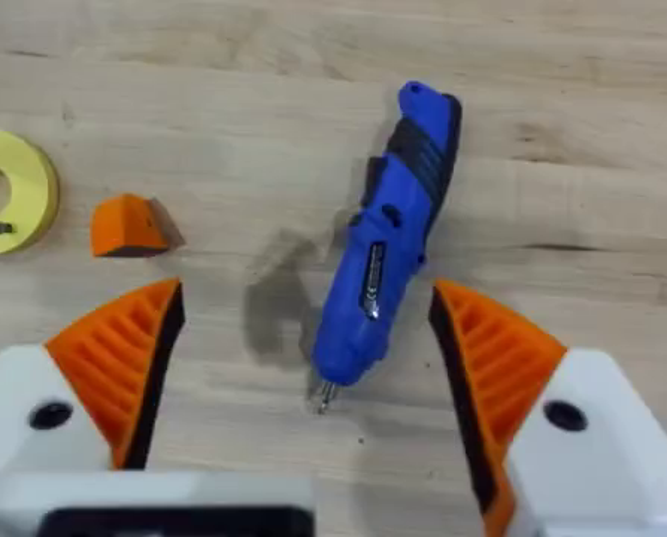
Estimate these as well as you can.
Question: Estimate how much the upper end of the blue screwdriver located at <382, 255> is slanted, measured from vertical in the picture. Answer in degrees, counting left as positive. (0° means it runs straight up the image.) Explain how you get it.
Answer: Ends: upper <445, 90>; lower <322, 413>
Result: -21

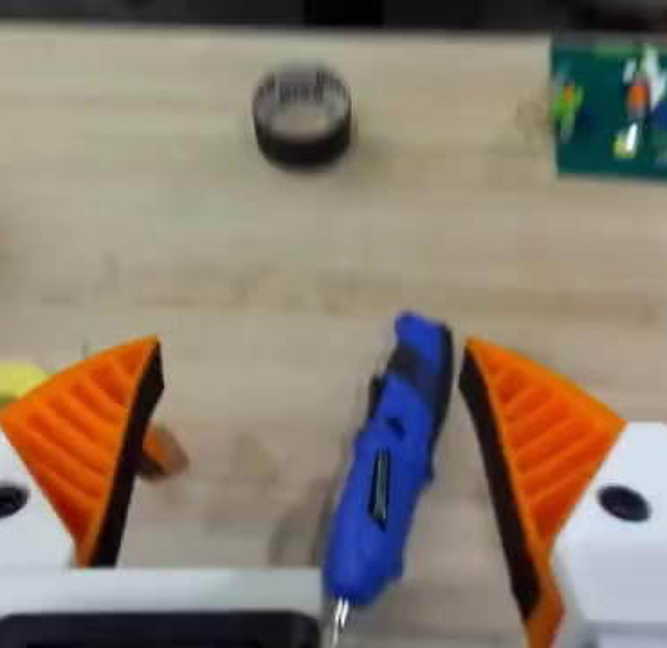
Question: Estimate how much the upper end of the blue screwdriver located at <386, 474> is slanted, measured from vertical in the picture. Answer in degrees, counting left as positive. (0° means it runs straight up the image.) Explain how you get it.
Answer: Ends: upper <435, 320>; lower <333, 643>
Result: -17

